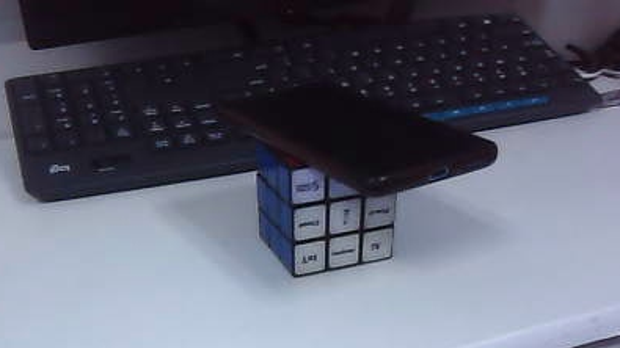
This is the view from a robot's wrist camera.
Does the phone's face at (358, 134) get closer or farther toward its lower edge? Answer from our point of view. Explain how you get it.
Normal (right, down, forward): [-0.01, -0.93, -0.38]
Result: Closer.
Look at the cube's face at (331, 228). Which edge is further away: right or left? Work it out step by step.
Normal (right, down, forward): [0.35, 0.30, -0.89]
Result: Right.
